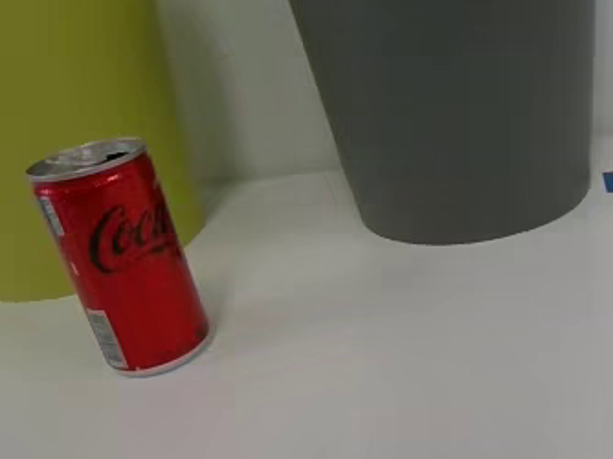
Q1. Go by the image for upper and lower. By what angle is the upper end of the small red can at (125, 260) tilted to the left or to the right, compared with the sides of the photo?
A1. left by 20 degrees

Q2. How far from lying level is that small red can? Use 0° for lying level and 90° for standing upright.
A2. 89 degrees

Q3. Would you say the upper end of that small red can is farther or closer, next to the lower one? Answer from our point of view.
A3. closer

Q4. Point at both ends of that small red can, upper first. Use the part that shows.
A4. (83, 145) and (165, 370)

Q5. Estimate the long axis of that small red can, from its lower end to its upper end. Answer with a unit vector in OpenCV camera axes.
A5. (-0.20, -0.91, -0.35)

